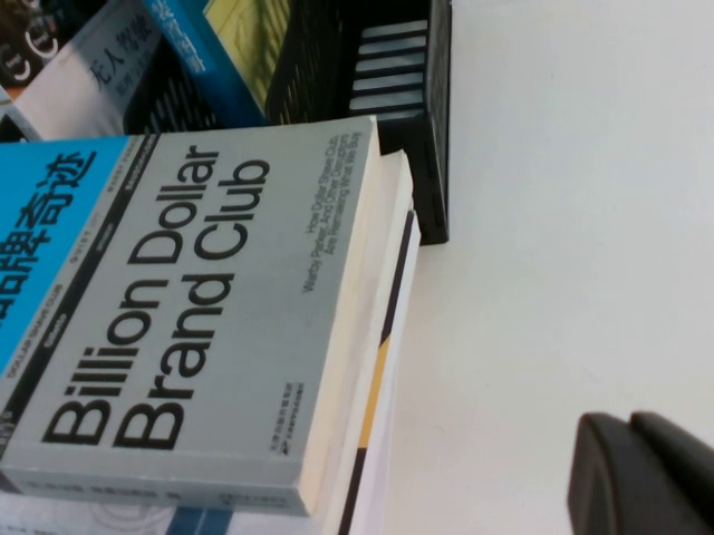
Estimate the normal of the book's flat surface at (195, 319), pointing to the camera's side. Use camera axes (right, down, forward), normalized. x=-0.20, y=-0.63, z=-0.75
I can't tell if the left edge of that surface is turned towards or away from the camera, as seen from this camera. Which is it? away from the camera
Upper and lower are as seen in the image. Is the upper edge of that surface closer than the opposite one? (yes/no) no
